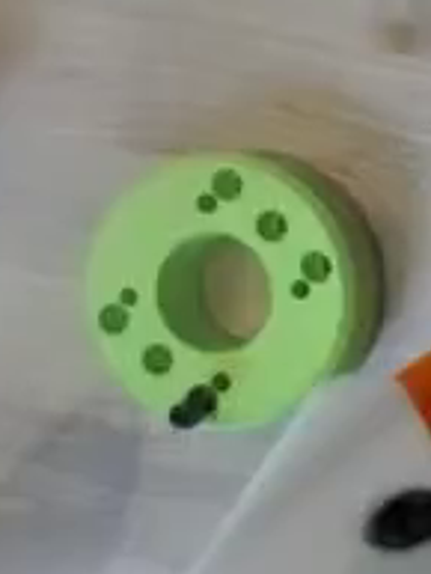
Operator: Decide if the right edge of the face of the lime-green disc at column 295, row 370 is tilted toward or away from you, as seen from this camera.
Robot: Toward
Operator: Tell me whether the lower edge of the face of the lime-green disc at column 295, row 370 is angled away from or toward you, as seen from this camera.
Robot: Away
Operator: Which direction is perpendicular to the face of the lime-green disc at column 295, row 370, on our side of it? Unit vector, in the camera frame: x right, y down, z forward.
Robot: (-0.57, 0.08, -0.82)
